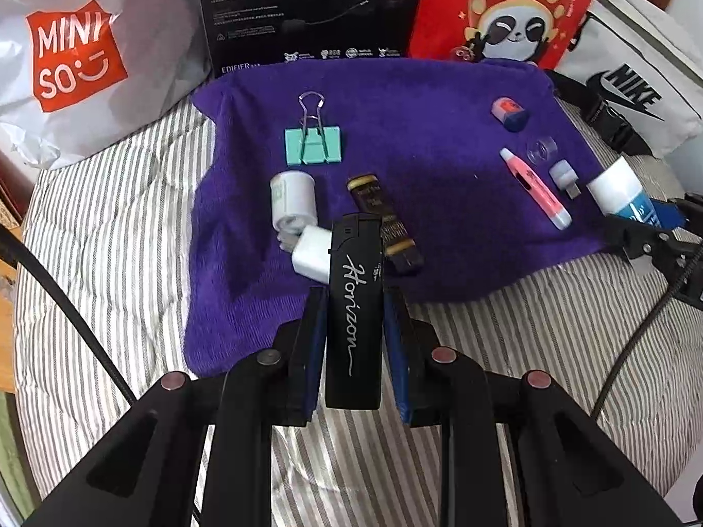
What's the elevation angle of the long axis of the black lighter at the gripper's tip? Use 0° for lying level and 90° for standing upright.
6°
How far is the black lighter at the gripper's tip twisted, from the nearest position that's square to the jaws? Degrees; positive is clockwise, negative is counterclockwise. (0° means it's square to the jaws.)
2
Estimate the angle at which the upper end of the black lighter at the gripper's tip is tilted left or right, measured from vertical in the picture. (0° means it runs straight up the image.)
right by 2°
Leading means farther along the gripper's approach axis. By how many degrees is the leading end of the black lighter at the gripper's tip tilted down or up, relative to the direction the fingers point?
up by 52°
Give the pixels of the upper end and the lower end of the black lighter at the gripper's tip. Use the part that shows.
(358, 213) and (352, 409)
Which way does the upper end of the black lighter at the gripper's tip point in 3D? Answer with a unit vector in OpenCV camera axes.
x=0.04, y=-0.97, z=0.24
